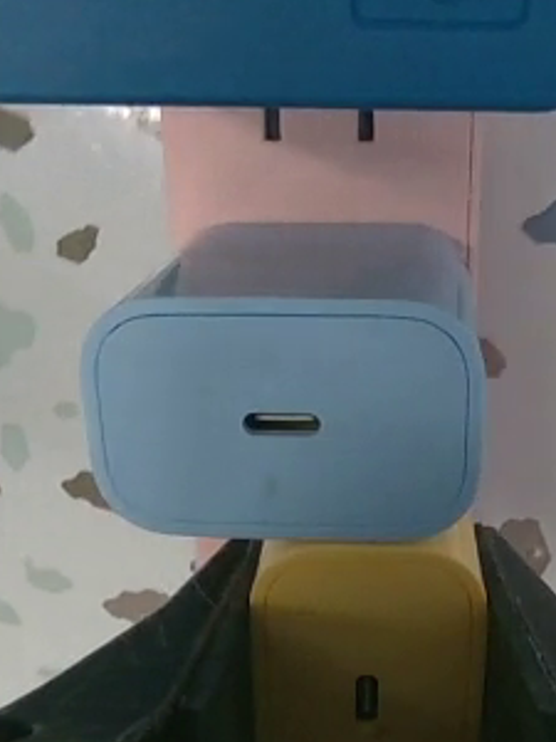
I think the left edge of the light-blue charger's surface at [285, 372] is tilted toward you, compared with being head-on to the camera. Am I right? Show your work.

Normal (right, down, forward): (-0.16, 0.32, -0.93)
Result: no

